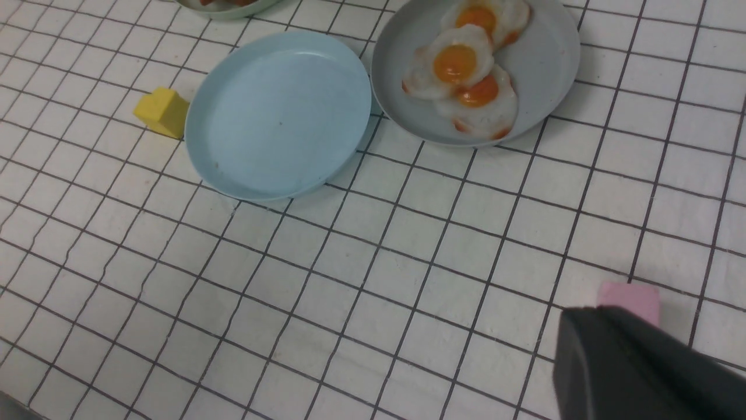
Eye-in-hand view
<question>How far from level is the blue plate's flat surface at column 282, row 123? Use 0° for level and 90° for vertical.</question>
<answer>1°</answer>
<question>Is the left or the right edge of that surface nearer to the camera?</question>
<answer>The right edge</answer>
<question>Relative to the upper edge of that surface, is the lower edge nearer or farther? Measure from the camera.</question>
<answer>Nearer</answer>
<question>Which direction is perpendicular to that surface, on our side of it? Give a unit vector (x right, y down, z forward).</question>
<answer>x=-0.23, y=-0.38, z=-0.90</answer>
